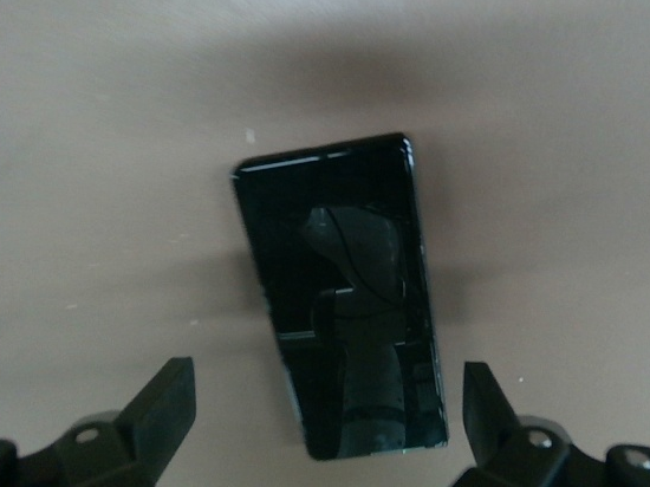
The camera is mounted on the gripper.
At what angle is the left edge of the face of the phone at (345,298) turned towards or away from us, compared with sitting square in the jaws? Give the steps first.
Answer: Normal (right, down, forward): x=-0.05, y=0.41, z=-0.91
Line between the fingertips: x=1.00, y=-0.01, z=-0.08
Result: 1 degree towards us.
